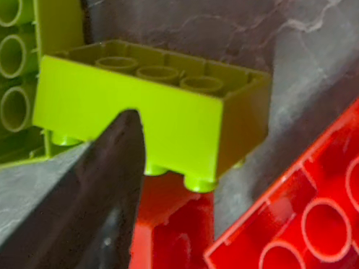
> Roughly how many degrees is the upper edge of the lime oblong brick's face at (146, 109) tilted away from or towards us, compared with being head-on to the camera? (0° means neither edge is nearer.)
15 deg towards
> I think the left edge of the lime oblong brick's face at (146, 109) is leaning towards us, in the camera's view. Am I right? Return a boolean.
False
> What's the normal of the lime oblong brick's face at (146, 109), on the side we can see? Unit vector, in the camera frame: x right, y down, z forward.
(-0.55, 0.25, -0.80)
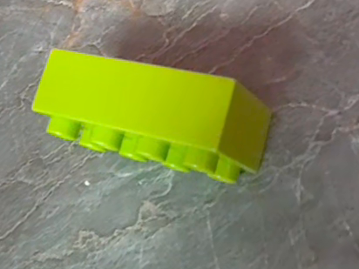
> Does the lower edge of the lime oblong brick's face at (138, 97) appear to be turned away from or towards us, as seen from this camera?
Towards
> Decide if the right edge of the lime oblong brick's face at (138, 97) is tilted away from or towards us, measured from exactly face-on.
Towards
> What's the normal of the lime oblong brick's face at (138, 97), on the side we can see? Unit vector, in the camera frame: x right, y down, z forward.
(-0.46, -0.23, -0.86)
